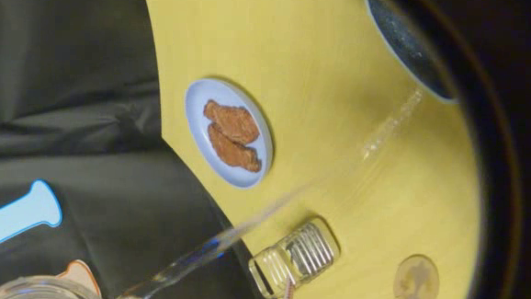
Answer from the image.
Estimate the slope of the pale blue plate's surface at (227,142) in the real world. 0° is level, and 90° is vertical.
1 degree
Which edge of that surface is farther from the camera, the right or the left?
left
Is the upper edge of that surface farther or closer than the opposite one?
closer
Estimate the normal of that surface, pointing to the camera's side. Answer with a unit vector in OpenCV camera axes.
x=-0.72, y=0.27, z=-0.64
